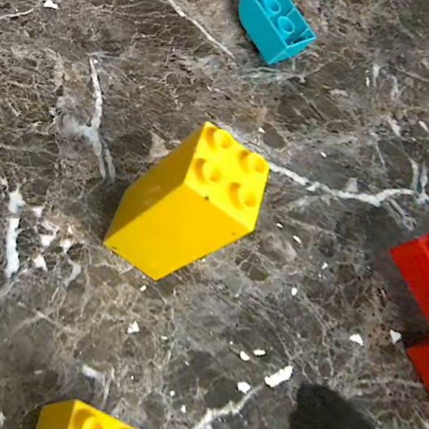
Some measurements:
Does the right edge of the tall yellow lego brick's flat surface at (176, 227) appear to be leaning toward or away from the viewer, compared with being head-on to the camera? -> toward the viewer
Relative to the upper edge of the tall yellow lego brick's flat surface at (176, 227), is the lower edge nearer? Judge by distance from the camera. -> nope
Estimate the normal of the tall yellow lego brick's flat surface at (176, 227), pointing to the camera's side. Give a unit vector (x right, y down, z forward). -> x=-0.28, y=0.78, z=-0.55
